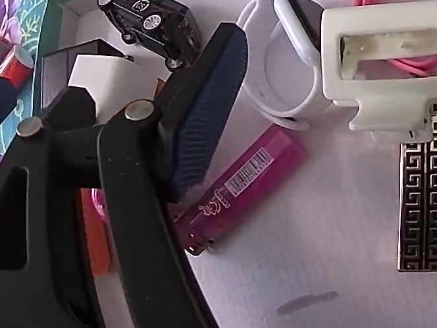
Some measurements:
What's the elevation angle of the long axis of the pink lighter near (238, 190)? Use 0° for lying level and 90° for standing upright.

2 deg.

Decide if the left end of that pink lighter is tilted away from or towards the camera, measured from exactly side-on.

Away.

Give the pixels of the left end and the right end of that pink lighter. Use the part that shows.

(179, 243) and (296, 134)

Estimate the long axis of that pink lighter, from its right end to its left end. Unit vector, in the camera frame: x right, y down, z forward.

x=-0.67, y=0.67, z=0.33

